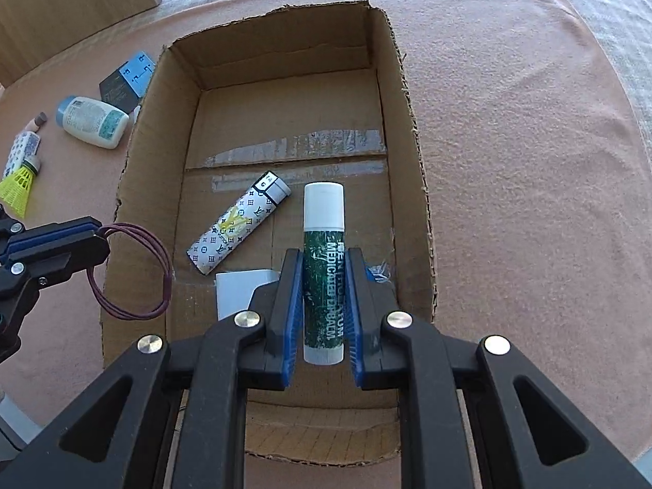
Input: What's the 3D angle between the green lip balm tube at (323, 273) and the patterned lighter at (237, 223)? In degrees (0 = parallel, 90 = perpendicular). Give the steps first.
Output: Ends: upper (322, 181); lower (323, 365)
Axis, lower to upper (right, down, forward): [-0.01, -1.00, 0.03]
Other ends: right (281, 179); left (194, 266)
Other axis, left to right: [0.70, -0.71, 0.04]
Result: 45 degrees
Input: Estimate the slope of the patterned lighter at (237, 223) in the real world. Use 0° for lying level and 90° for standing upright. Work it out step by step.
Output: Ends: left (194, 266); right (281, 179)
Axis, right to left (right, down, forward): [-0.70, 0.71, -0.04]
Up: [-0.16, -0.19, -0.97]
Result: 1 degree
